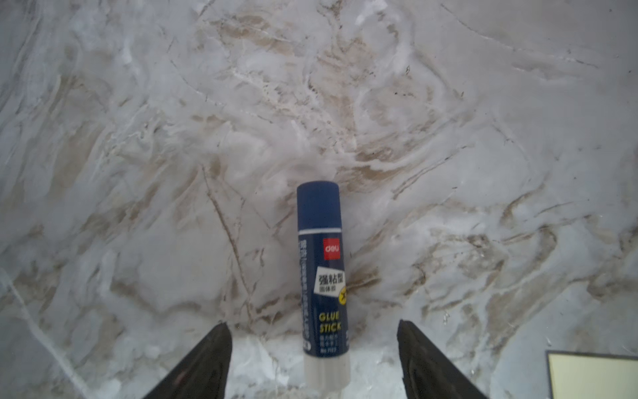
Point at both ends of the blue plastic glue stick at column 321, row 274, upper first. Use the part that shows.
column 316, row 181 and column 328, row 391
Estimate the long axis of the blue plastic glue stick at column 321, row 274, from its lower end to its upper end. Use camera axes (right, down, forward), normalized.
(-0.06, -0.98, 0.20)
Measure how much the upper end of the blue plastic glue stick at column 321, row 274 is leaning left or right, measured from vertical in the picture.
3° left.
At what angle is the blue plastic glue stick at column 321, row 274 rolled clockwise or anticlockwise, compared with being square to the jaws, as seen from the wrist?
3° anticlockwise.
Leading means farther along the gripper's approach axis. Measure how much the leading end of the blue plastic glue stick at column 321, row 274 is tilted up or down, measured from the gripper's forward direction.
54° up.
